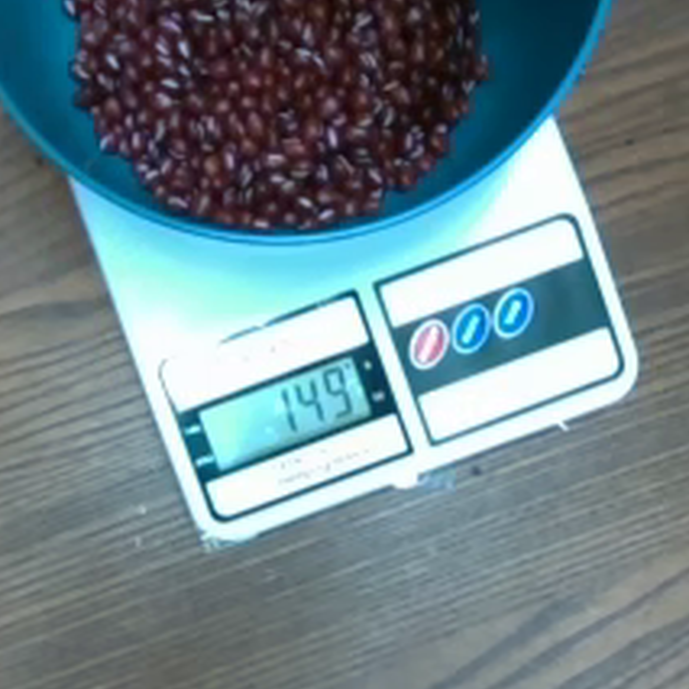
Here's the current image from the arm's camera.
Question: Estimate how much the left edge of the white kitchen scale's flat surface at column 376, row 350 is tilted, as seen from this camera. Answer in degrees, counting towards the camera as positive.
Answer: 7

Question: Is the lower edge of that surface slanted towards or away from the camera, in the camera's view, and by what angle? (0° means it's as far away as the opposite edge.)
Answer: towards the camera by 2°

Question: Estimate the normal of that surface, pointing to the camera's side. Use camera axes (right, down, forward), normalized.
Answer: (0.09, -0.04, -0.99)

